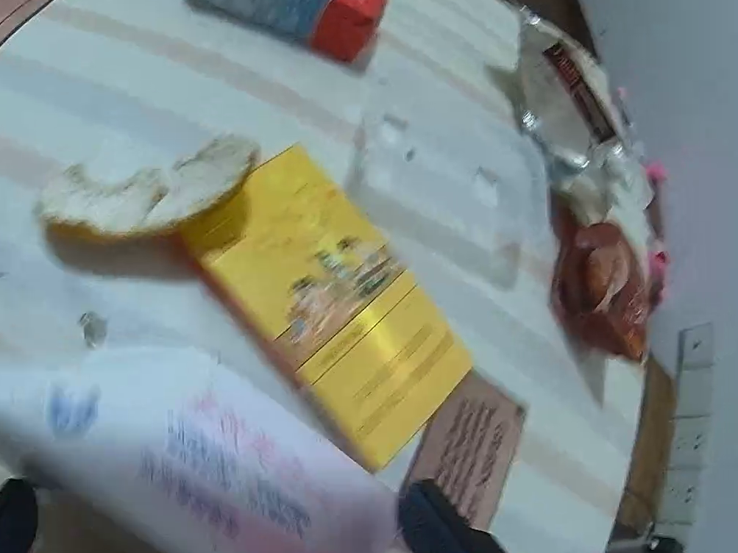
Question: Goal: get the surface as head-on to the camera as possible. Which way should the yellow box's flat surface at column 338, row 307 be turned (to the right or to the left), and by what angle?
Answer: Turn it left by 23°.

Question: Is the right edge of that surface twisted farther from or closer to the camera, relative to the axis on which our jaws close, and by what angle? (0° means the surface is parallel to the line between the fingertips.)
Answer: Farther by 8°.

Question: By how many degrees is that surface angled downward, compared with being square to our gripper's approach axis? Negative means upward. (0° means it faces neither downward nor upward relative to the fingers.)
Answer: -22

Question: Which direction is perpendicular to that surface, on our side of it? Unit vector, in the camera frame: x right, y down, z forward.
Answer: [0.44, -0.29, -0.85]

